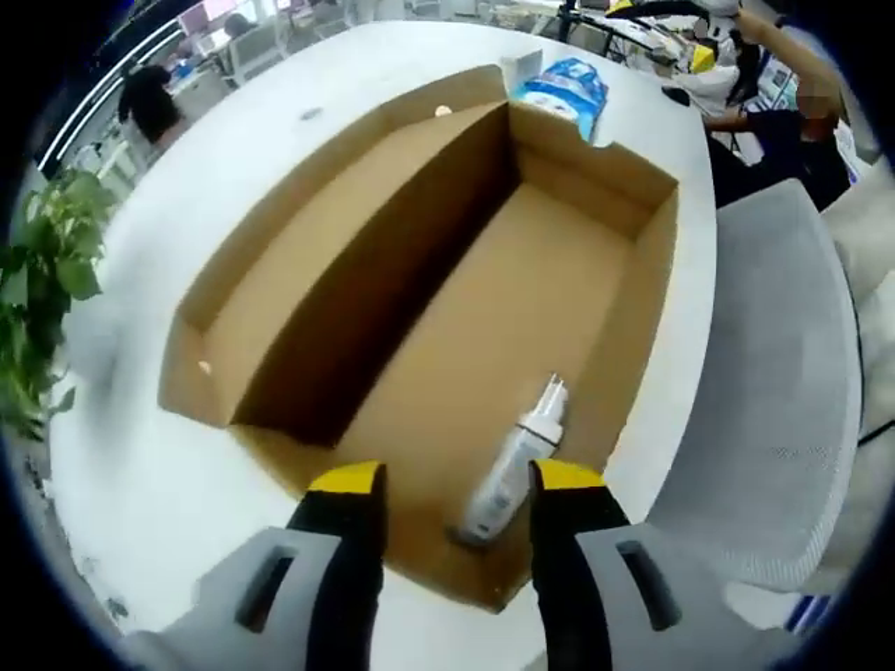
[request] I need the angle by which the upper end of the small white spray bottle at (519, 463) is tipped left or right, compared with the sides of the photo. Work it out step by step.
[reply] Ends: upper (564, 378); lower (467, 542)
Result: 30 degrees right
